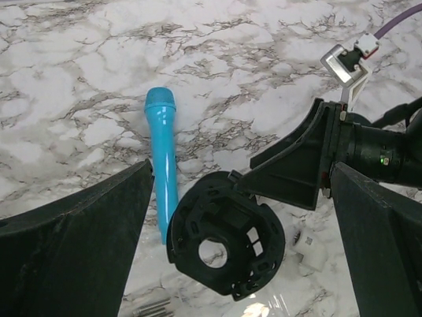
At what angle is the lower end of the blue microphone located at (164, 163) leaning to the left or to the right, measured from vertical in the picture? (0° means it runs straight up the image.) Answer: 3 degrees to the right.
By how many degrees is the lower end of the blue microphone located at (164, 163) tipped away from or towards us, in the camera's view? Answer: 10 degrees towards us.
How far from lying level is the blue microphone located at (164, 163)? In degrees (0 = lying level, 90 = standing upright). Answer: 5 degrees.
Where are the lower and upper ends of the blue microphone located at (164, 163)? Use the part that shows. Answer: (168, 243) and (161, 87)
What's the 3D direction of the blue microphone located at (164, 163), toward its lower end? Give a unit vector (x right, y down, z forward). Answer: (0.08, 0.98, -0.17)
